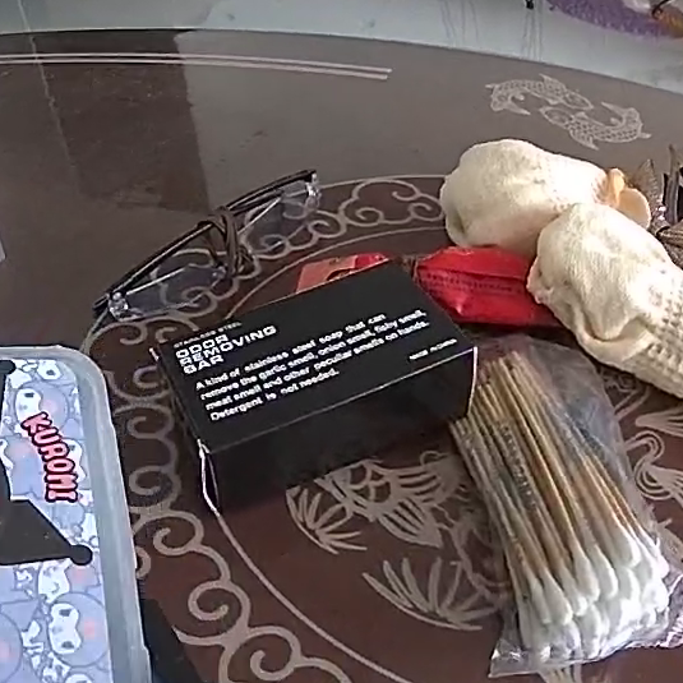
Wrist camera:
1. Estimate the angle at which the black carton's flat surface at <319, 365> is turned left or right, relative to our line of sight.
4° left.
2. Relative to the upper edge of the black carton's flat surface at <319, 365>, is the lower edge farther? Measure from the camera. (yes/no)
No.
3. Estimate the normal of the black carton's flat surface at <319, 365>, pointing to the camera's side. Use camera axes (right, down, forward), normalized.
[-0.03, -0.73, -0.68]
